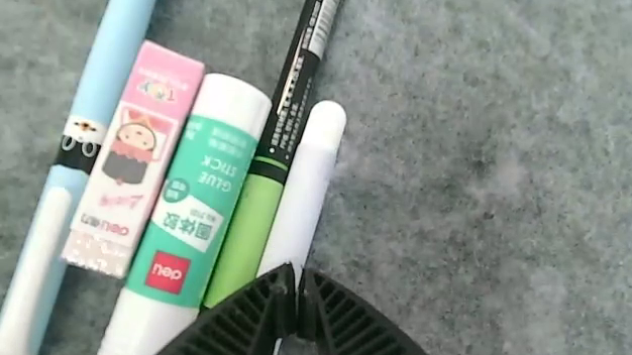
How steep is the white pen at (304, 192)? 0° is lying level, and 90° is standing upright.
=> 2°
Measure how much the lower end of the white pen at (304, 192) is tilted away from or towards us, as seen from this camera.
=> towards us by 7°
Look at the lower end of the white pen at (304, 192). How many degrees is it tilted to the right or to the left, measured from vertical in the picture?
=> to the left by 17°
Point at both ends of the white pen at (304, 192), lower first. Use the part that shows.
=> (277, 281) and (332, 101)
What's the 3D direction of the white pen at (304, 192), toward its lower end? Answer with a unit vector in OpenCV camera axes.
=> x=-0.29, y=0.94, z=-0.16
